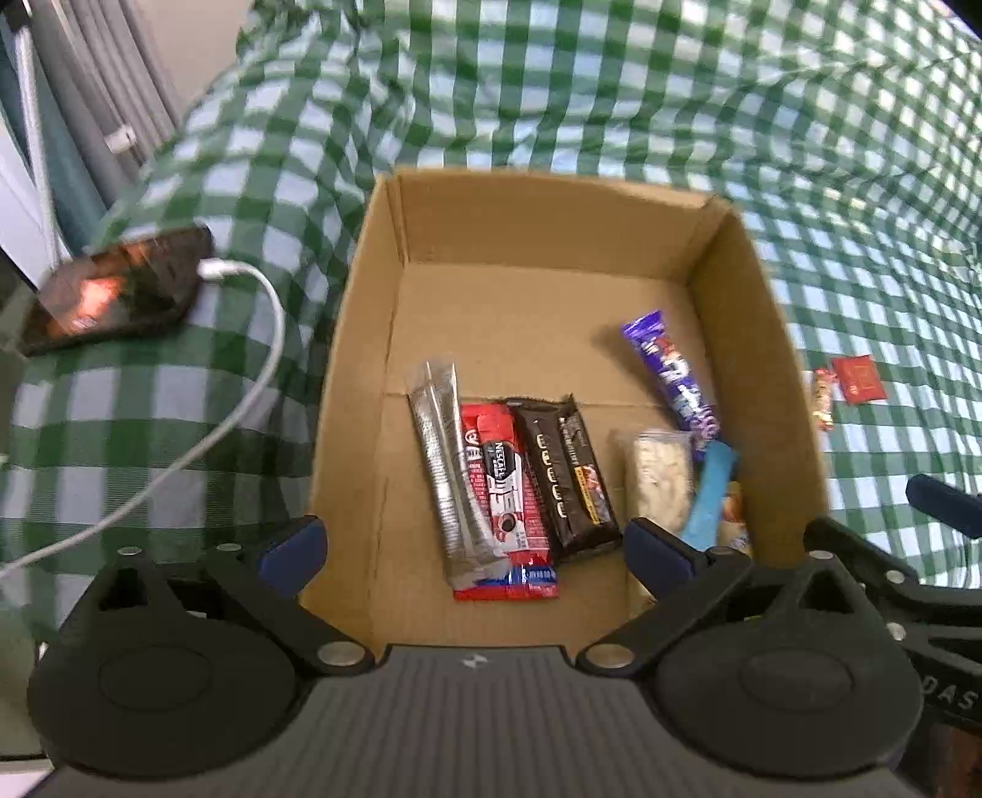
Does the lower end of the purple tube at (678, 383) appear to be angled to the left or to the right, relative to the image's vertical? to the right
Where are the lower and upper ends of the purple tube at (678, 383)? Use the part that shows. (715, 451) and (637, 316)
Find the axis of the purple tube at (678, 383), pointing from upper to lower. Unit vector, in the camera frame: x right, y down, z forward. [0.51, 0.85, -0.11]
